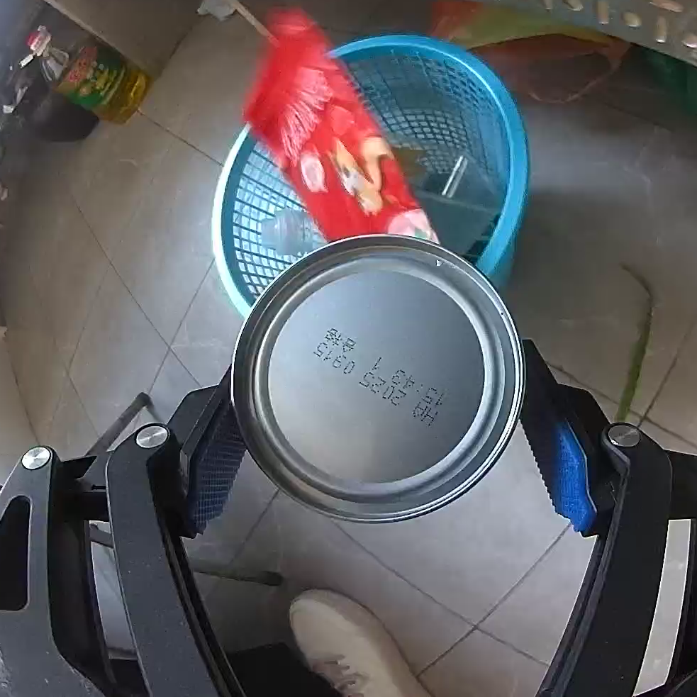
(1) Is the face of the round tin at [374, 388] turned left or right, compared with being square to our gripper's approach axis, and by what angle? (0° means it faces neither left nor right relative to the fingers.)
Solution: 9 deg left
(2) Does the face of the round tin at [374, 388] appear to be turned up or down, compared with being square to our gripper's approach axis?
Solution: up
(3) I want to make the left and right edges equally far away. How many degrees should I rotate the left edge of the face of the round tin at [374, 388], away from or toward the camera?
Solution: turn it 9 deg toward the camera
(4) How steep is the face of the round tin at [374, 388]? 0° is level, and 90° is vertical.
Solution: 16 deg
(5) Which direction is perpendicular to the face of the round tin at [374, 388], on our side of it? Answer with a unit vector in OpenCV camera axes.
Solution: x=-0.21, y=-0.16, z=-0.96
